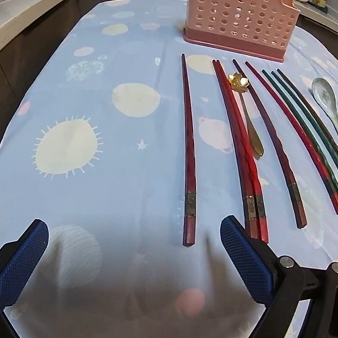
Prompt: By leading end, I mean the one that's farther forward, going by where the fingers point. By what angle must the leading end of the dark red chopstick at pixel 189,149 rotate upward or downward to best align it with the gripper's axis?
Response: Turn it down by 41°.

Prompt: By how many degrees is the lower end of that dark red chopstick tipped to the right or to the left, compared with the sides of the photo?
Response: Right by 2°.

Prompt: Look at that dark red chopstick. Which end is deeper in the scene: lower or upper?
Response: Upper.

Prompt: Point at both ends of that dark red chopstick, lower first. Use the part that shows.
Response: 188,246 and 182,54

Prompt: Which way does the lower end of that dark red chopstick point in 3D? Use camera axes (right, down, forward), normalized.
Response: [-0.04, 0.86, -0.52]

